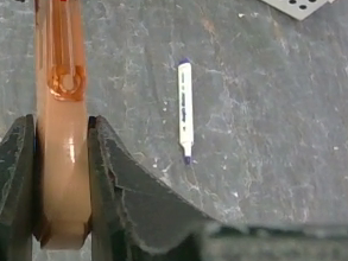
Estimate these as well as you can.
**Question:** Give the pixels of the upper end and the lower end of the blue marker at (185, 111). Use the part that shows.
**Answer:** (184, 58) and (187, 164)

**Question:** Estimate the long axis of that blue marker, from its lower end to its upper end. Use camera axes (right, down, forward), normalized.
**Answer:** [-0.01, -0.88, 0.47]

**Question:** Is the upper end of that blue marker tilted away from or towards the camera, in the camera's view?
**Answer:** away

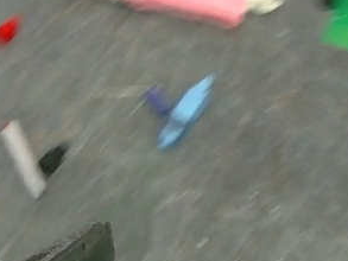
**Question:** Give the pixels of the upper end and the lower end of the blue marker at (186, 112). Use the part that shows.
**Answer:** (212, 75) and (161, 149)

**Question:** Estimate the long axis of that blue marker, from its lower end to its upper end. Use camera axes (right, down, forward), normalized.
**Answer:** [0.44, -0.64, 0.63]

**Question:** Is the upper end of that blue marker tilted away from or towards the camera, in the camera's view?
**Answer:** away

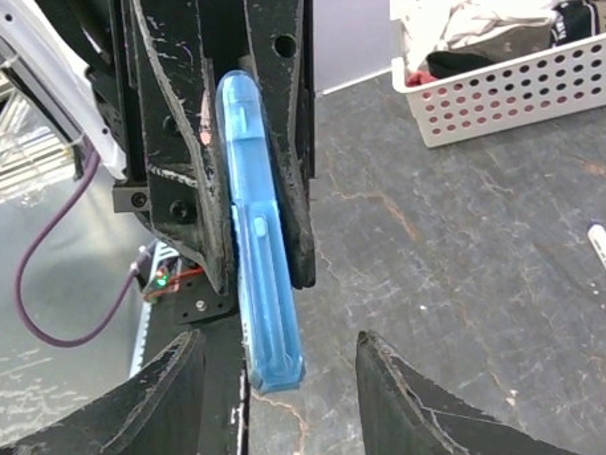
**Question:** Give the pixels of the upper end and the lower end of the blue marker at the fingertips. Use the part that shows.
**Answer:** (235, 70) and (281, 390)

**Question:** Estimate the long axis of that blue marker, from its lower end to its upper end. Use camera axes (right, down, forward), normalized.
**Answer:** [-0.16, -0.94, 0.32]

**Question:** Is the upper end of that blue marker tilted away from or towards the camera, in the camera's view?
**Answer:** away

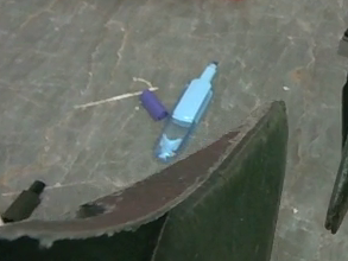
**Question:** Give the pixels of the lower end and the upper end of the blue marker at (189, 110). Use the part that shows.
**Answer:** (160, 160) and (215, 63)

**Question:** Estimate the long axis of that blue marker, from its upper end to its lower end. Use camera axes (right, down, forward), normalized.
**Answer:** [-0.41, 0.79, -0.45]

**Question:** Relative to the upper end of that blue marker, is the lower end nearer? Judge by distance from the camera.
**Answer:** yes

